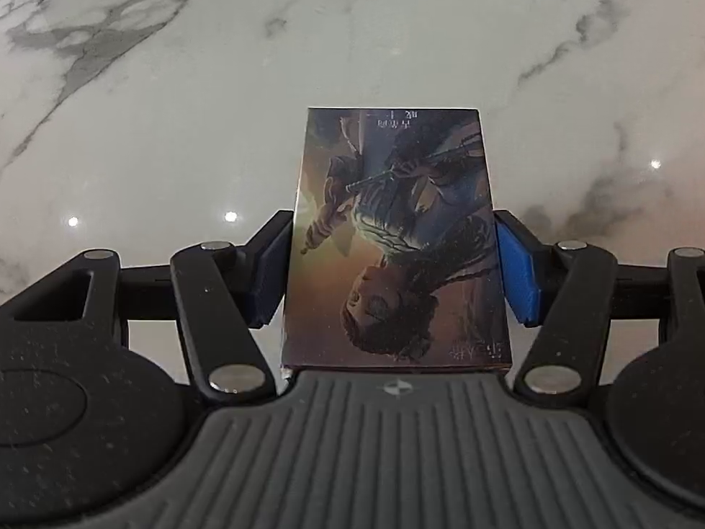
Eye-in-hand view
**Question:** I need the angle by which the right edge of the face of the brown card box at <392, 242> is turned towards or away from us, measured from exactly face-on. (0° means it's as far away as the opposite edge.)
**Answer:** towards by 1°

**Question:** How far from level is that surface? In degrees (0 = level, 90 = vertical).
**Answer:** 5°

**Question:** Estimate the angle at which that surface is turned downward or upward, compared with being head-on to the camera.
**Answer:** up by 28°

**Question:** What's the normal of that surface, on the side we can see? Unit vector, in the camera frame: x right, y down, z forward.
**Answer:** x=-0.08, y=-0.43, z=-0.90

